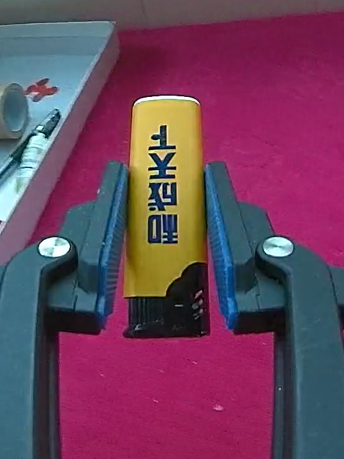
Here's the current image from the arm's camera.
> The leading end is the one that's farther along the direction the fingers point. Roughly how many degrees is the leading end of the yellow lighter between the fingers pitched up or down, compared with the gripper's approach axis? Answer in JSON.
{"direction": "up", "degrees": 39}
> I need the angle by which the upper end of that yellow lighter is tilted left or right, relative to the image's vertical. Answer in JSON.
{"direction": "none", "degrees": 0}
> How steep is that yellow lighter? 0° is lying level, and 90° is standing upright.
17°
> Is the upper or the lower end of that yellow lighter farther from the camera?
The upper end
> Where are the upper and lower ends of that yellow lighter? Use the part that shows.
x=164, y=96 and x=166, y=338
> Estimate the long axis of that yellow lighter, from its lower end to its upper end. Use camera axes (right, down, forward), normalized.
x=-0.01, y=-0.98, z=0.22
